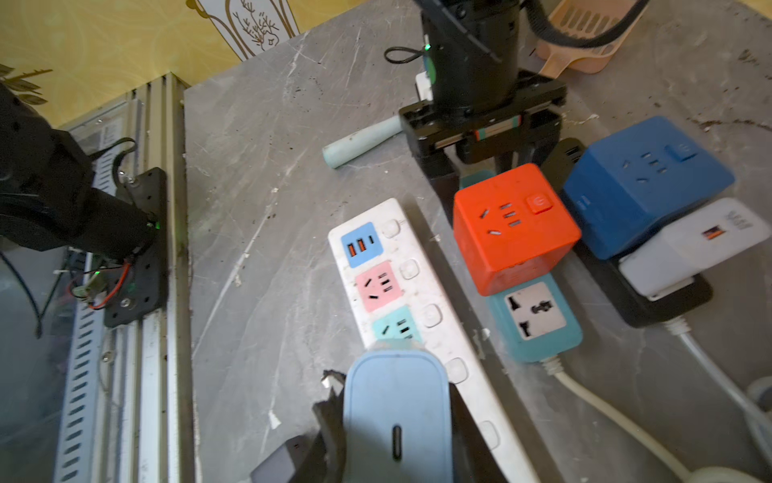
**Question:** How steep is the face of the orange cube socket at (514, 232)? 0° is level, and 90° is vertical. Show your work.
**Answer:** Normal (right, down, forward): x=-0.22, y=-0.39, z=-0.89
Up: x=-0.21, y=-0.39, z=-0.90
Result: 1 degree

